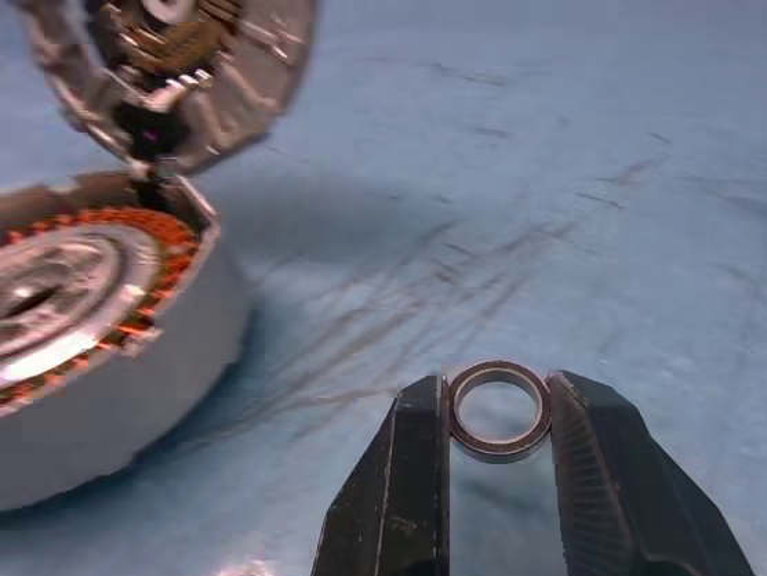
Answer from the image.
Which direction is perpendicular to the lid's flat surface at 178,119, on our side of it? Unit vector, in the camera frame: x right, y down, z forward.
(-0.36, 0.08, -0.93)
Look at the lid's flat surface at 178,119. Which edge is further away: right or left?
Left.
